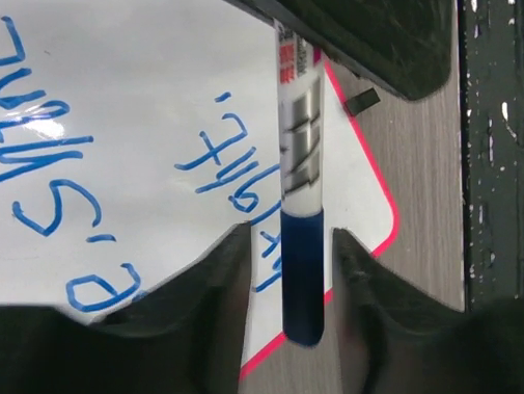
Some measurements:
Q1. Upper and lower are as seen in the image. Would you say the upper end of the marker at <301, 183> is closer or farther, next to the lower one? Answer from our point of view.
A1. closer

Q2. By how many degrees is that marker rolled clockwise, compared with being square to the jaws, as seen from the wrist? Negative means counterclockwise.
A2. -1

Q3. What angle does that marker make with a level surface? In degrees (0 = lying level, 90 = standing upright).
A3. 18 degrees

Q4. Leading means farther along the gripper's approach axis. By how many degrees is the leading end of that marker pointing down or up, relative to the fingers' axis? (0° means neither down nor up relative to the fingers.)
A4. up by 66 degrees

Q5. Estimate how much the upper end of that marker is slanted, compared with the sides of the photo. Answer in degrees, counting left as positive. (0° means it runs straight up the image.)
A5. 1

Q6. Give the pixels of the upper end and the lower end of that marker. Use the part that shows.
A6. <298, 21> and <304, 345>

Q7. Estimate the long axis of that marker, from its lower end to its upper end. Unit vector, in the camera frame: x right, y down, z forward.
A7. (-0.06, -0.88, -0.47)

